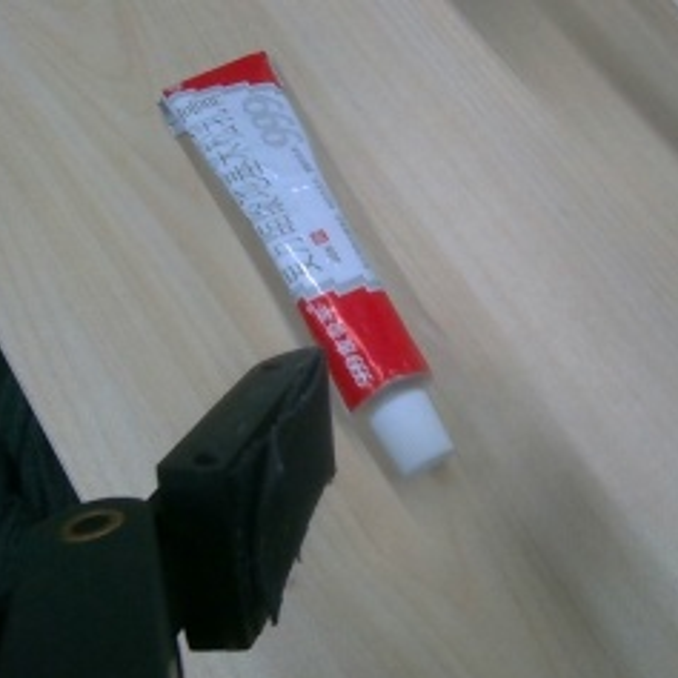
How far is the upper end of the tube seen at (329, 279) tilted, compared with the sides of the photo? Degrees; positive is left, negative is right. 29
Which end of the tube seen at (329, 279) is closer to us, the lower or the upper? The lower end.
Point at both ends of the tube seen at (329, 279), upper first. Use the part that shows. (214, 67) and (432, 466)
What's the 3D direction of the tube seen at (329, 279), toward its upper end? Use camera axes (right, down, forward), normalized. (-0.42, -0.80, 0.43)
